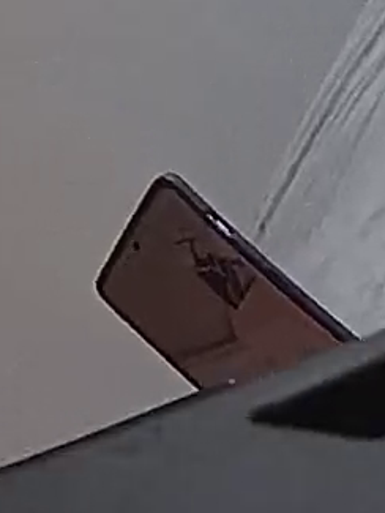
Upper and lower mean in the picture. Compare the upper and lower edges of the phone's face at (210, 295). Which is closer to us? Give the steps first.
Normal (right, down, forward): x=-0.48, y=0.32, z=-0.82
Result: upper
